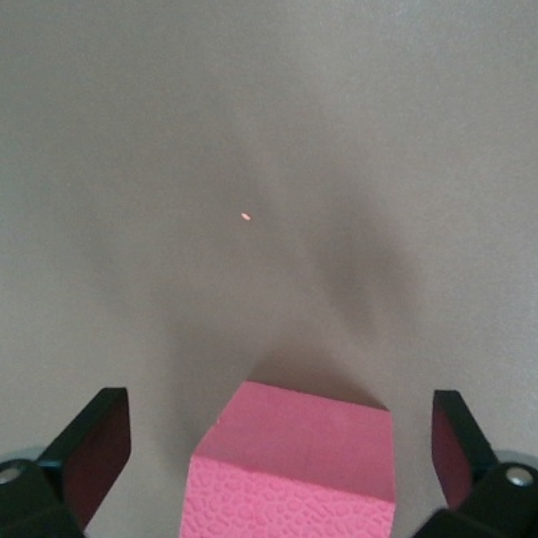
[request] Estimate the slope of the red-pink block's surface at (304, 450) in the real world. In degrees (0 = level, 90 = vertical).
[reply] 90°.
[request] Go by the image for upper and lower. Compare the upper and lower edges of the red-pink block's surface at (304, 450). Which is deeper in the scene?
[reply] Upper.
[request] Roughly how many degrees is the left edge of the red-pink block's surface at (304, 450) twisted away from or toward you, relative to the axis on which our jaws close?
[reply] 12° toward.
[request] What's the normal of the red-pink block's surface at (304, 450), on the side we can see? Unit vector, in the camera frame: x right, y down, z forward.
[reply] (0.17, -0.97, -0.19)
